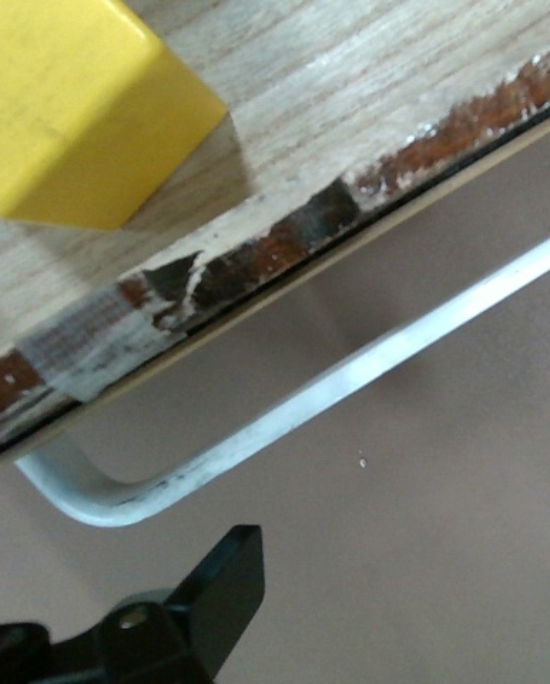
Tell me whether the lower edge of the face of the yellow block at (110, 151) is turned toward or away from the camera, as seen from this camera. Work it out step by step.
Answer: Normal (right, down, forward): x=0.74, y=0.67, z=-0.02
Result: away
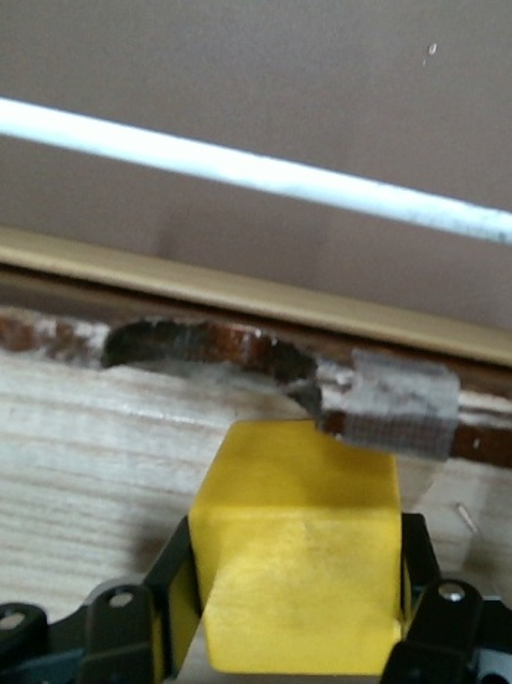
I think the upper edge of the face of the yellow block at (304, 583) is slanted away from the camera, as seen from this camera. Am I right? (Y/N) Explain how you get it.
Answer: Normal (right, down, forward): x=-0.18, y=0.25, z=-0.95
Result: N
